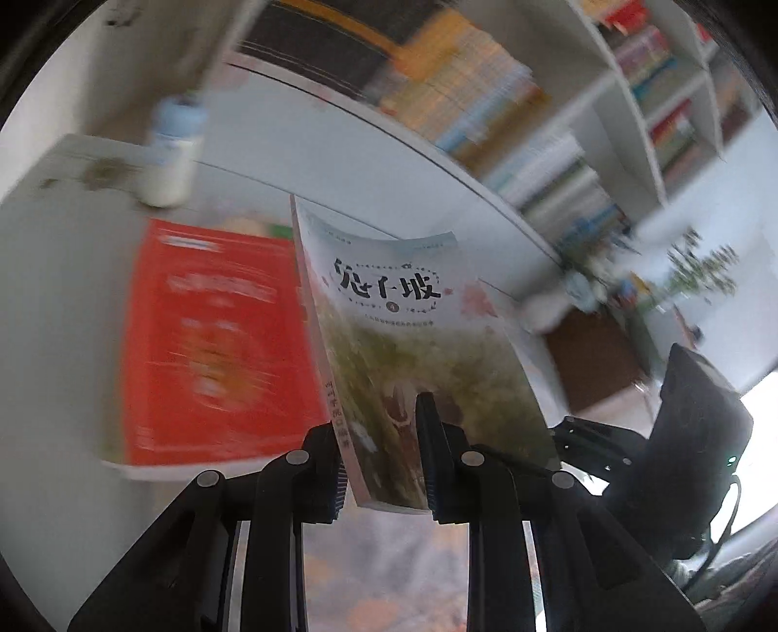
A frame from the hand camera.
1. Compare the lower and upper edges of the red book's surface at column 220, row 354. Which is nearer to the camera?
lower
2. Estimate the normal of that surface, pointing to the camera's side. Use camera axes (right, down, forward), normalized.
[0.55, -0.50, -0.66]
